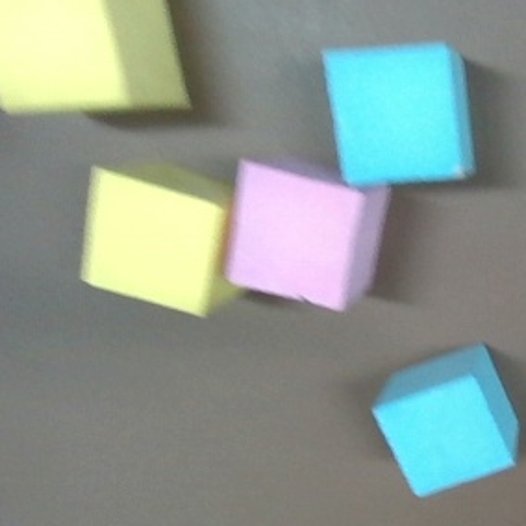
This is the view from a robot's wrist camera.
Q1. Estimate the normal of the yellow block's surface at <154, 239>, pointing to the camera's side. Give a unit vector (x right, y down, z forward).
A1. x=-0.35, y=0.19, z=-0.92

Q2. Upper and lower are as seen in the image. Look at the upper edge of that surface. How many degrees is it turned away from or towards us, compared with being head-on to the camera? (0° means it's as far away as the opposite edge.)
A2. 11 degrees towards us

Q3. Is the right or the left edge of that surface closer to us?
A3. the right edge

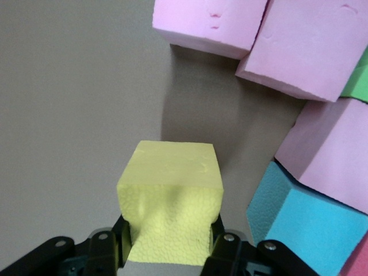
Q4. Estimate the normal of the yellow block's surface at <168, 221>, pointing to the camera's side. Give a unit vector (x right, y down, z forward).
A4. x=-0.03, y=0.36, z=-0.93

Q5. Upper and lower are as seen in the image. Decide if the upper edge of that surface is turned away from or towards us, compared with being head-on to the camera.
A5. towards us

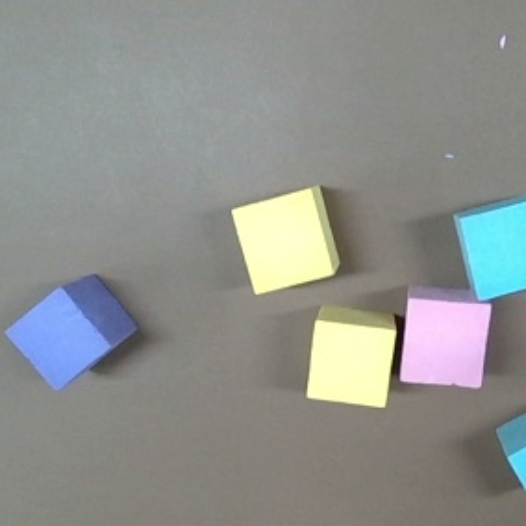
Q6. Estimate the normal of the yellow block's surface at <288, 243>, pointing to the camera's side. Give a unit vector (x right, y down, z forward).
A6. x=-0.17, y=0.12, z=-0.98

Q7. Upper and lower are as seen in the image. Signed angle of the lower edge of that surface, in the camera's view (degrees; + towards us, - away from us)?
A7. -6

